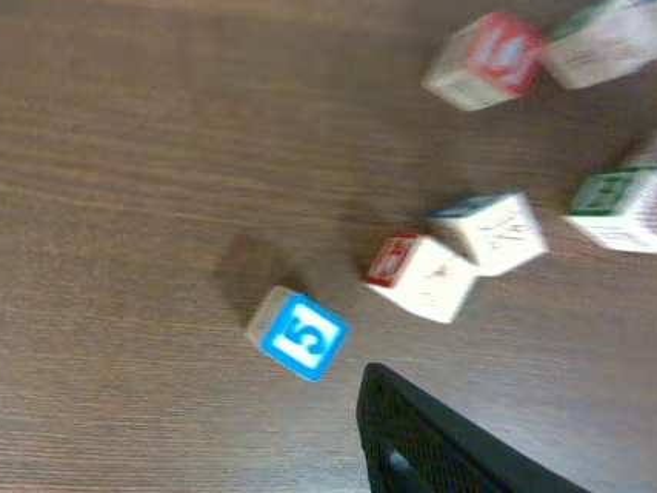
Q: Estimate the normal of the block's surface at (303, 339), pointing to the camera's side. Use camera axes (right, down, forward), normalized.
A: x=0.35, y=0.04, z=-0.94
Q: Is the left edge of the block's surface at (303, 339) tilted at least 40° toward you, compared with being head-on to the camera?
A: nope
